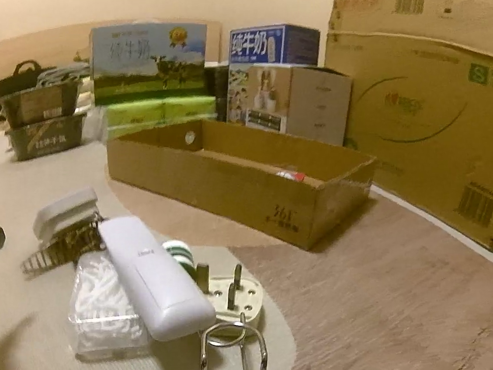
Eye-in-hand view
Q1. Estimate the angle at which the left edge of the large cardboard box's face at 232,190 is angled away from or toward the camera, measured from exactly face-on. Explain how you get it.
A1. Normal (right, down, forward): (-0.57, 0.26, -0.78)
Result: 39° away from the camera

